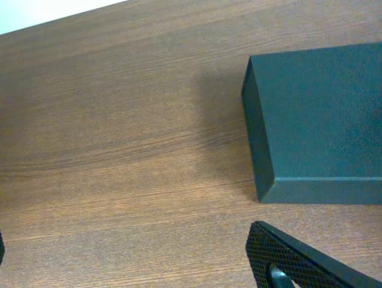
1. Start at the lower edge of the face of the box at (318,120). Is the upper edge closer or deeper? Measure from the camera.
Deeper.
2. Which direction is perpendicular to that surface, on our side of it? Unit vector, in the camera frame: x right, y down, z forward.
[-0.01, -0.48, -0.88]
